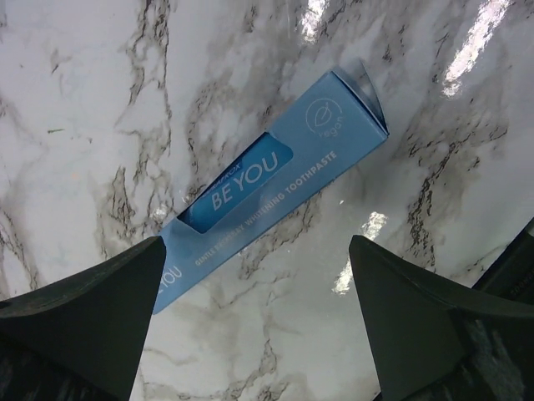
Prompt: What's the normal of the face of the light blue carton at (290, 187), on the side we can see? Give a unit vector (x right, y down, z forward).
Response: [-0.28, 0.36, -0.89]

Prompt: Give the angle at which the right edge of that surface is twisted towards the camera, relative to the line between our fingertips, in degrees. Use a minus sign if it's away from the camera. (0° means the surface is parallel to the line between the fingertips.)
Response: 16

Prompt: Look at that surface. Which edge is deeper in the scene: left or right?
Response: left

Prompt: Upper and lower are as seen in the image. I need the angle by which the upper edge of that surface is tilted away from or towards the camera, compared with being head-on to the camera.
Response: towards by 19 deg

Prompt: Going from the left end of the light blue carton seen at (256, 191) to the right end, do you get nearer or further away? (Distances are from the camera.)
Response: nearer

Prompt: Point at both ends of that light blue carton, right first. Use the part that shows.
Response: (372, 87) and (139, 296)

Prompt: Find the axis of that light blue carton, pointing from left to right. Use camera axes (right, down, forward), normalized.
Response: [0.68, -0.58, -0.45]

